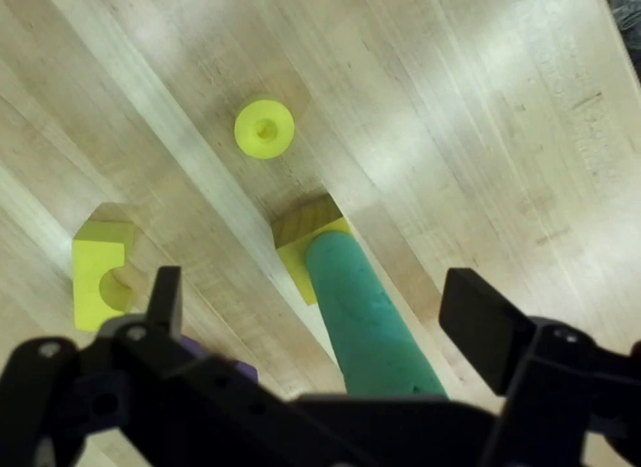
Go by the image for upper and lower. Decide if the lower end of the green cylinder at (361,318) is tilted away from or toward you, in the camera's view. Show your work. Ends: lower (402,411); upper (323,233)
Axis, upper to lower (right, down, forward): x=0.17, y=0.42, z=-0.89
Result: Toward me
